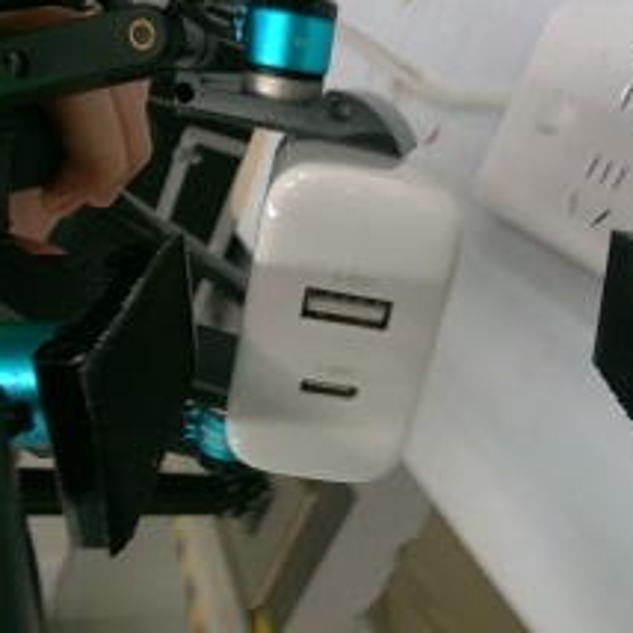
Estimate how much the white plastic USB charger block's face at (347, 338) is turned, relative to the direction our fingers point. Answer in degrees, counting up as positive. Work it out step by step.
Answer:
Normal (right, down, forward): (-0.09, 0.38, -0.92)
Fingers: (0.02, -0.35, 0.94)
Result: -2
